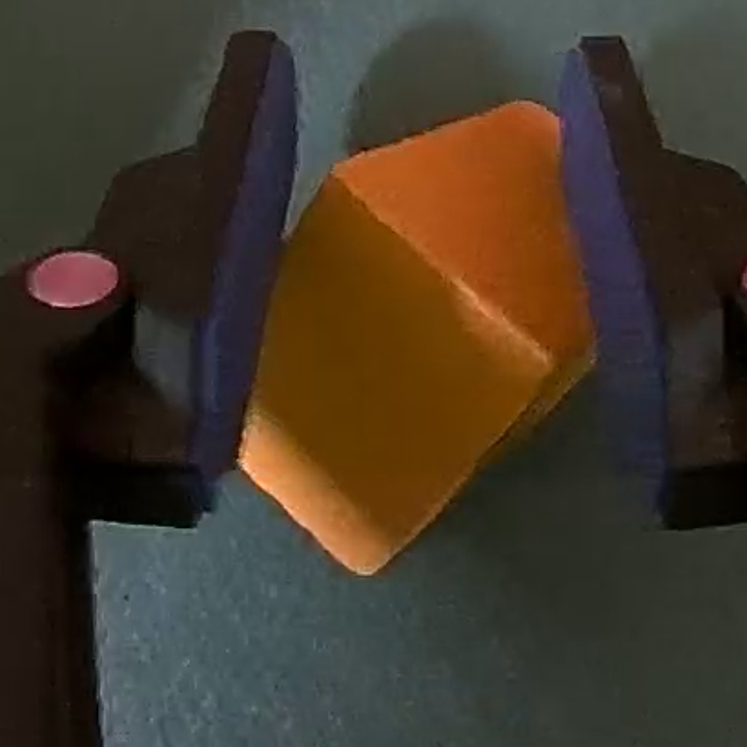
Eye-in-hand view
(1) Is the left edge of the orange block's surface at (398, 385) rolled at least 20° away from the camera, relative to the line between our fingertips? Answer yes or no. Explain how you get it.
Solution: Normal (right, down, forward): x=-0.54, y=0.35, z=-0.77
Line between the fingertips: x=1.00, y=0.01, z=-0.03
Result: yes
